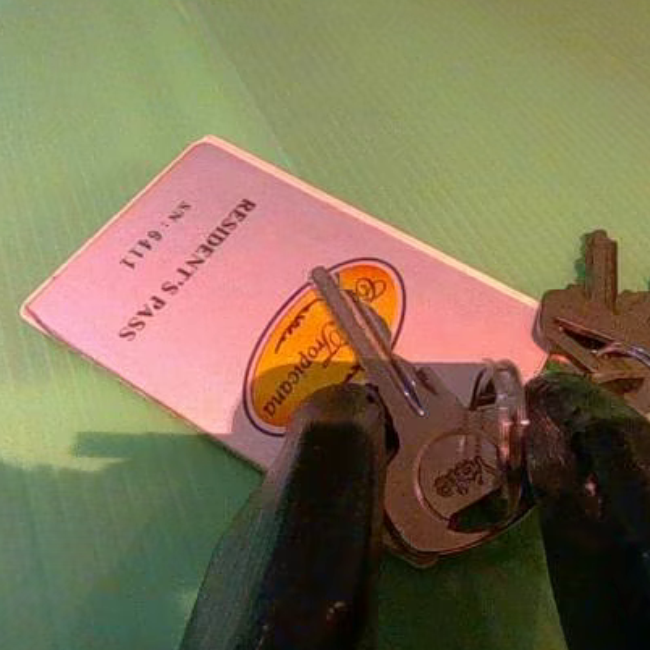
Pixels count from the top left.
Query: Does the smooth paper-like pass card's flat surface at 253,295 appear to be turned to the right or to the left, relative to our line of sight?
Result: to the left
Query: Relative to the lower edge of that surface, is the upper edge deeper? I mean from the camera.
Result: yep
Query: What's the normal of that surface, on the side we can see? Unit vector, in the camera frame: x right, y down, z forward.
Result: x=-0.09, y=-0.54, z=-0.84
